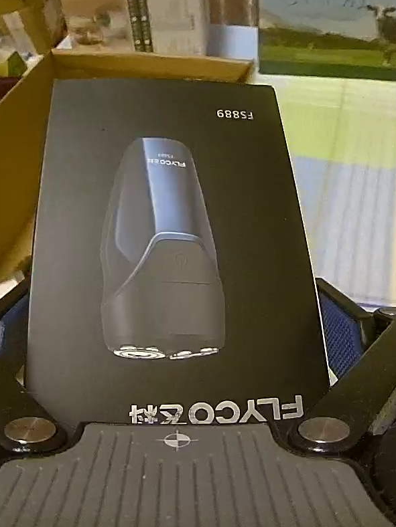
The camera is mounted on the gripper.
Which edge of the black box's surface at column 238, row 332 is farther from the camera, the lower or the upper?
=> the upper edge
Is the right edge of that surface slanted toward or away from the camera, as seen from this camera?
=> away from the camera
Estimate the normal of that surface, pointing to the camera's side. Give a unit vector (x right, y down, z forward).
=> [0.14, -0.39, -0.91]
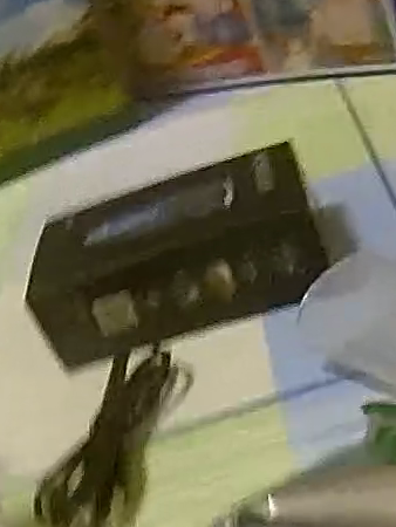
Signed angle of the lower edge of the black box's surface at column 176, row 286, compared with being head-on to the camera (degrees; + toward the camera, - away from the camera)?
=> -26
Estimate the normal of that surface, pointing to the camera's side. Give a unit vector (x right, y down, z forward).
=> [0.00, 0.41, -0.91]
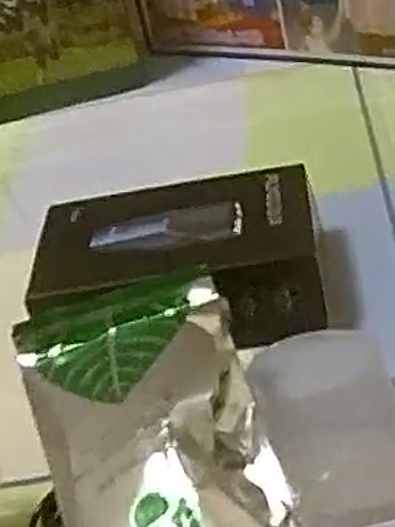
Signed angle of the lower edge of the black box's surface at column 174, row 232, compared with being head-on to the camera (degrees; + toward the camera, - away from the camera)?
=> 56
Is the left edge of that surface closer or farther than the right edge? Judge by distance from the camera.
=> farther
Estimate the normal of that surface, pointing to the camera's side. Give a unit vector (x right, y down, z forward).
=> [-0.19, -0.80, -0.57]
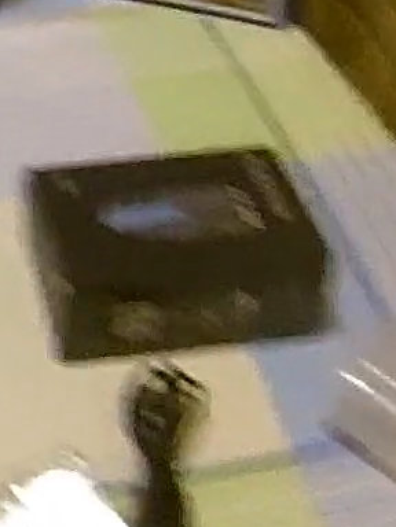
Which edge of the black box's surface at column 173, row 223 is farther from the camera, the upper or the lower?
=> the upper edge
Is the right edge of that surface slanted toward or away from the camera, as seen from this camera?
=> away from the camera
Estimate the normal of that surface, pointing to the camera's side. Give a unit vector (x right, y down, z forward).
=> [0.15, -0.73, -0.66]
